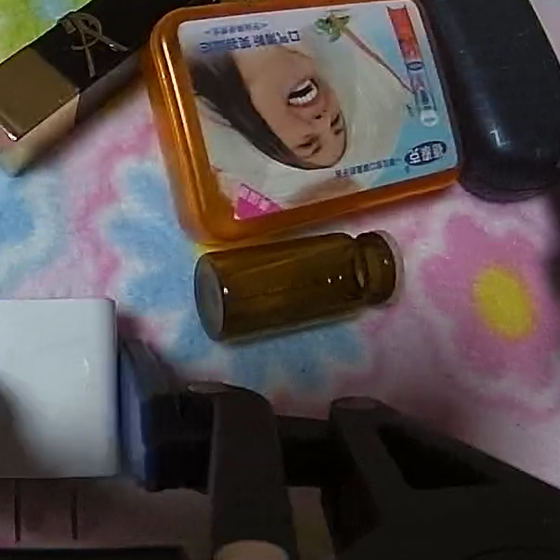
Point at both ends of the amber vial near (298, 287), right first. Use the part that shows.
(400, 265) and (196, 306)

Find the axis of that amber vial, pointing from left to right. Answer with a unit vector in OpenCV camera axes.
(0.91, -0.16, 0.39)

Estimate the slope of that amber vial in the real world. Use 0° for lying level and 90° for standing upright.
2 degrees

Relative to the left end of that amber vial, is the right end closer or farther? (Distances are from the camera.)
farther

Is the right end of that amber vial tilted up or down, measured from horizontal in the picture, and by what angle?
11 degrees up

